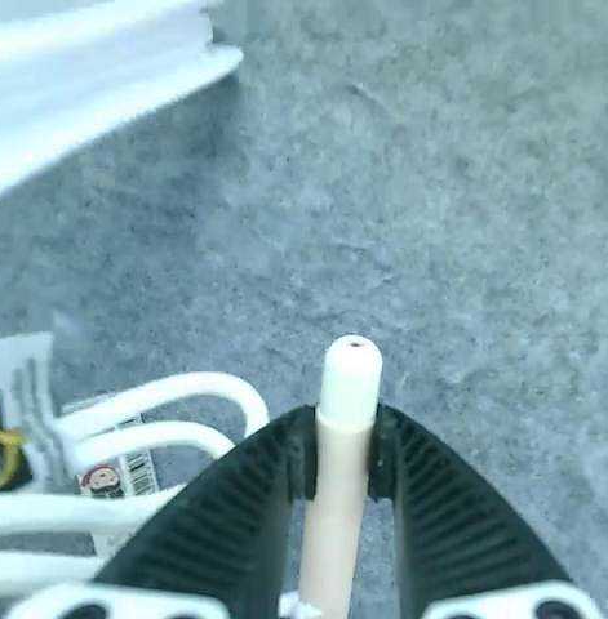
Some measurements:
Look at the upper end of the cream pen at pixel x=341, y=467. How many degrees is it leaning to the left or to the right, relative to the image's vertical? 8 degrees to the right
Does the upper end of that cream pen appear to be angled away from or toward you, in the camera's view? Toward me
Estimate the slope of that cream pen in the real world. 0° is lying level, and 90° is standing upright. 13 degrees
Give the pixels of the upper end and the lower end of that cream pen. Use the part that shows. x=358, y=336 and x=321, y=618
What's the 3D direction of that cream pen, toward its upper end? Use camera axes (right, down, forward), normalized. (0.10, -0.96, -0.24)
